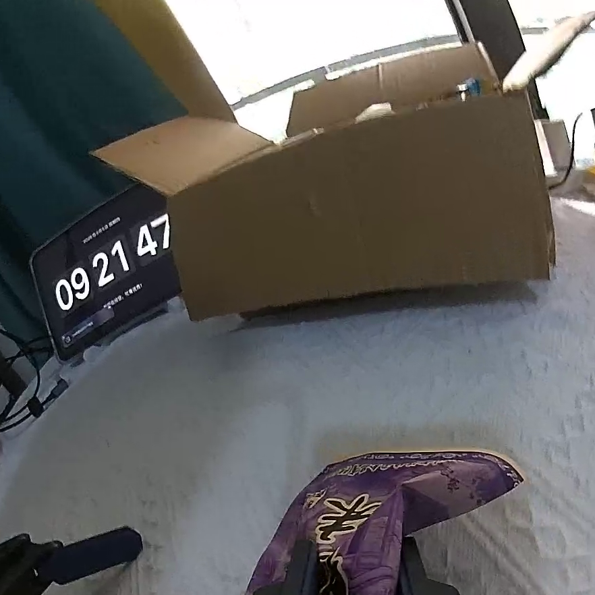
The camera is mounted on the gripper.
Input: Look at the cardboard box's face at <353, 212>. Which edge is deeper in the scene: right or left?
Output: the left edge
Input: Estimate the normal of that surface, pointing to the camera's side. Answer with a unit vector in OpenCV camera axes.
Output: [-0.47, 0.17, -0.87]
